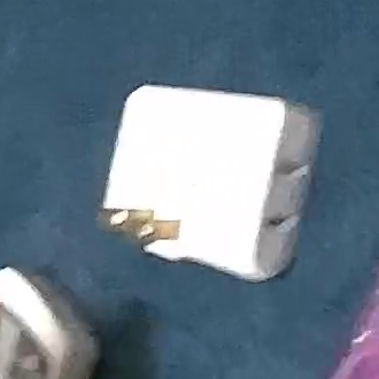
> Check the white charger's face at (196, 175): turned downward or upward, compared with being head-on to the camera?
up
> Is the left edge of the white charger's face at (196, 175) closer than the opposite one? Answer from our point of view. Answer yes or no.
no
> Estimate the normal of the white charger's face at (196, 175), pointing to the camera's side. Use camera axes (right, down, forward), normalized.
(-0.75, -0.14, -0.64)
